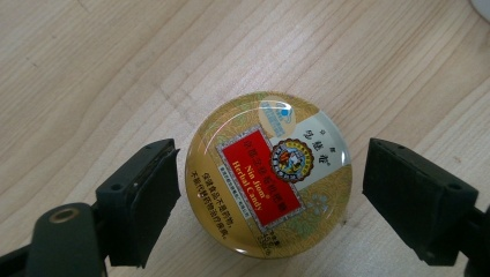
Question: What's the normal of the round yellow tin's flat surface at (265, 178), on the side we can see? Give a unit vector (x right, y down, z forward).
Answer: (-0.03, -0.15, -0.99)

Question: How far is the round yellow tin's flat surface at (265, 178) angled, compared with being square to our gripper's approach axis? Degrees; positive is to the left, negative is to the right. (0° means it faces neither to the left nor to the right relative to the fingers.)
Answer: 2

